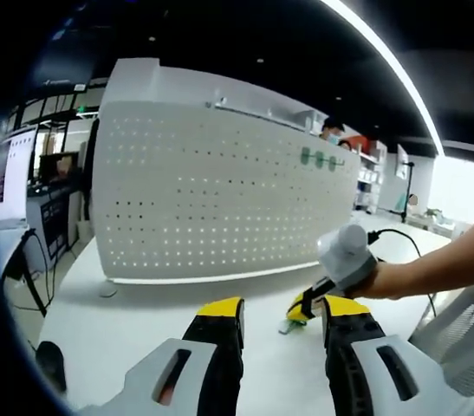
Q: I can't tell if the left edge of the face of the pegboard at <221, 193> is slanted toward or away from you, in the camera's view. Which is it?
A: Toward.
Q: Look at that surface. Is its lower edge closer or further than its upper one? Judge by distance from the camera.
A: Further.
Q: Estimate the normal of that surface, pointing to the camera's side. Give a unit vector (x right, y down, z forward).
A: x=0.32, y=0.23, z=-0.92
